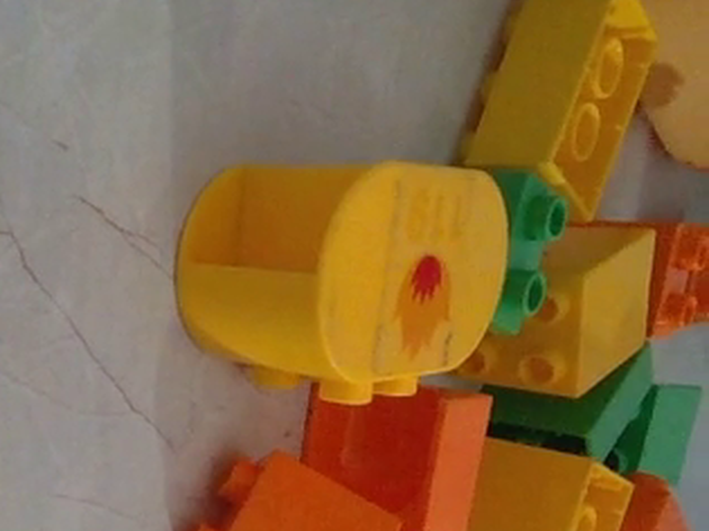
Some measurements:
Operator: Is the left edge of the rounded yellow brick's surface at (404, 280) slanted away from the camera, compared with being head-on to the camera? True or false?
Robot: false
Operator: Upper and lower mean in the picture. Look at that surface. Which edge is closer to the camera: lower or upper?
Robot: upper
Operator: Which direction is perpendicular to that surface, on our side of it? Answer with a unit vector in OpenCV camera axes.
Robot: x=0.84, y=0.09, z=-0.53
